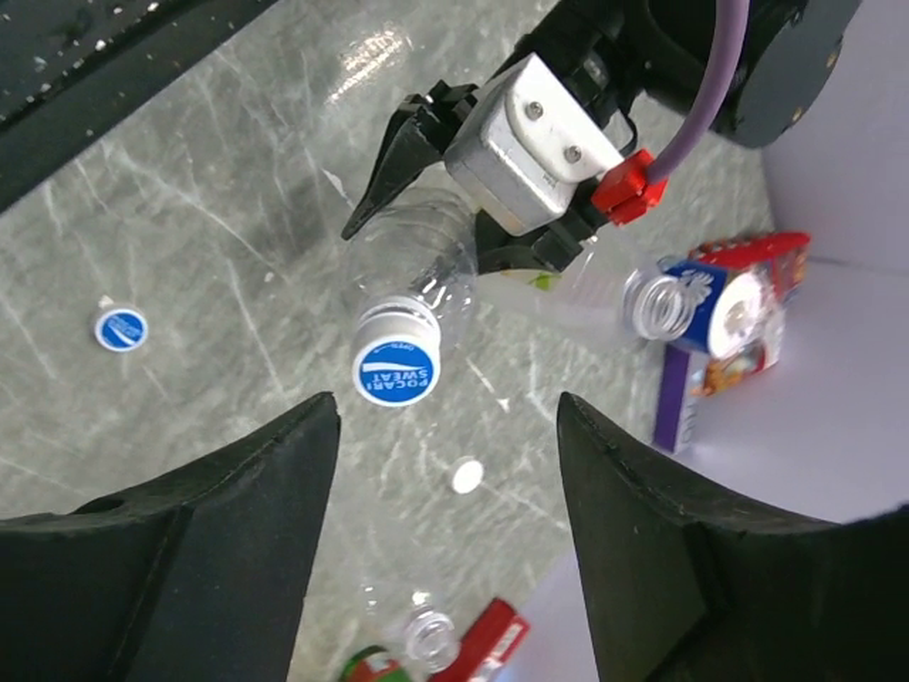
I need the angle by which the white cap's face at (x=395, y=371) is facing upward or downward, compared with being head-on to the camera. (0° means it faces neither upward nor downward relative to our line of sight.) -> 33° down.
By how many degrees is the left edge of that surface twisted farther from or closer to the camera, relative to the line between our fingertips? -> 6° closer.
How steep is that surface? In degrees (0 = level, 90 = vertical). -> 31°.
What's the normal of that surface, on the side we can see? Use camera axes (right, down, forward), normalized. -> x=0.07, y=0.50, z=-0.86
